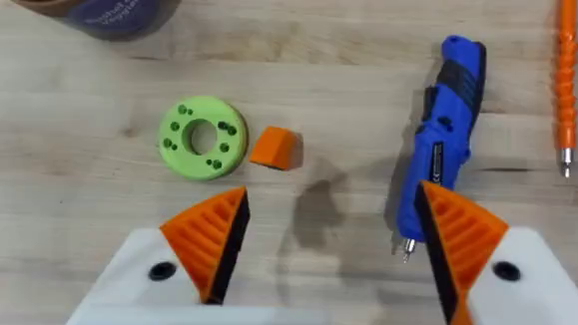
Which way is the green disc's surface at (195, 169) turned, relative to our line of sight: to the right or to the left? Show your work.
Normal (right, down, forward): [-0.16, -0.08, -0.98]
Result: left
